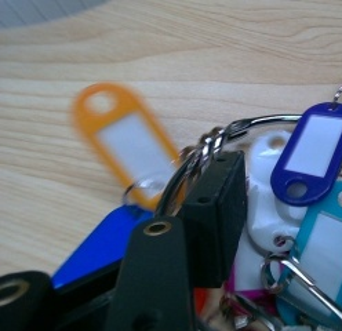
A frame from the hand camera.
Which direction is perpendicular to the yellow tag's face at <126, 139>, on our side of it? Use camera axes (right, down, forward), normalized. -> x=-0.35, y=-0.43, z=-0.83
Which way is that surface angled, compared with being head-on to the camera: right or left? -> left
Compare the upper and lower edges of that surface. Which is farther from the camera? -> upper
